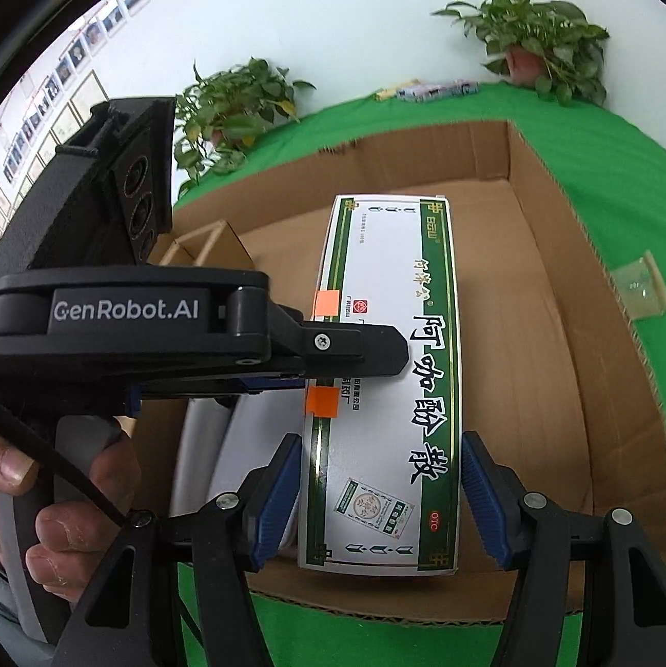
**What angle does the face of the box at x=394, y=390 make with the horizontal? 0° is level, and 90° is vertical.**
18°

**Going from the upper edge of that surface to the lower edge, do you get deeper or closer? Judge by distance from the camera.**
Closer

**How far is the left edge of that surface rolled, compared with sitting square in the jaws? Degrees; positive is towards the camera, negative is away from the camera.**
-3

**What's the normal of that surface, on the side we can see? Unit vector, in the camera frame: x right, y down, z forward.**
[-0.19, -0.38, -0.91]

